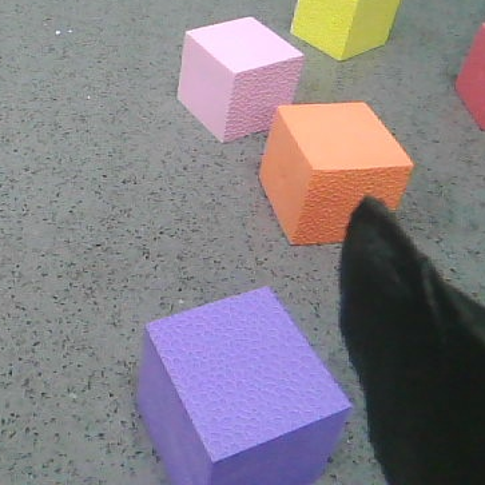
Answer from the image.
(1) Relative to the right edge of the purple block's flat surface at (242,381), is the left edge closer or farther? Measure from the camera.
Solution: closer
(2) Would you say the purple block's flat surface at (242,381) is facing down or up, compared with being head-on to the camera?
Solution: up
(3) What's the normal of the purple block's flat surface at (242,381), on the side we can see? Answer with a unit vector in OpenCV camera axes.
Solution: [0.16, -0.68, -0.71]
